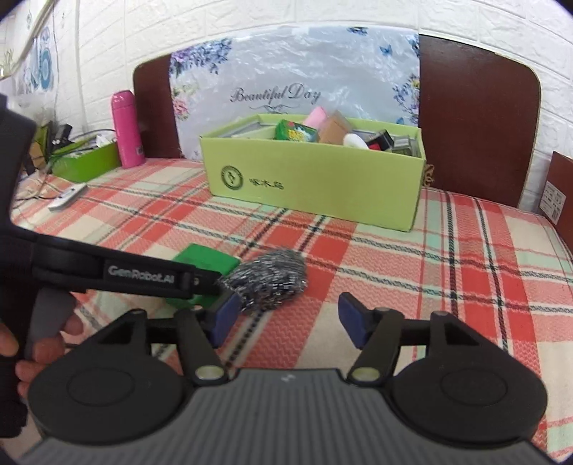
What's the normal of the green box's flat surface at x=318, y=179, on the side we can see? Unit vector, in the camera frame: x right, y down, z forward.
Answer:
(-0.42, 0.57, -0.71)
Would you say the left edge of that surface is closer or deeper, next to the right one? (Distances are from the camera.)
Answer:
Deeper.
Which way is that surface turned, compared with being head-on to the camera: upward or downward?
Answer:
Down.
